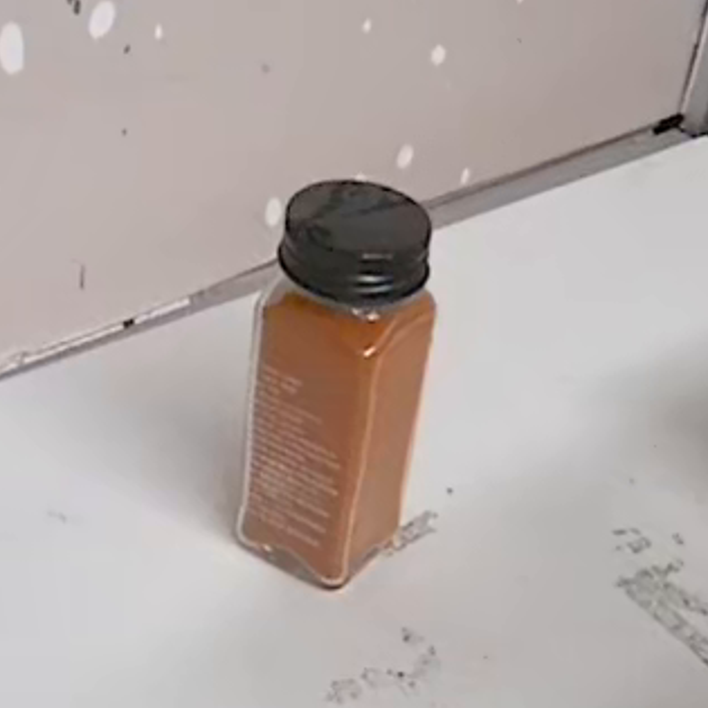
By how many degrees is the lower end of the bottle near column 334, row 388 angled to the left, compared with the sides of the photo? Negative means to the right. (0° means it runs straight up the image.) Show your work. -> Ends: lower column 310, row 583; upper column 360, row 181
Result: 7
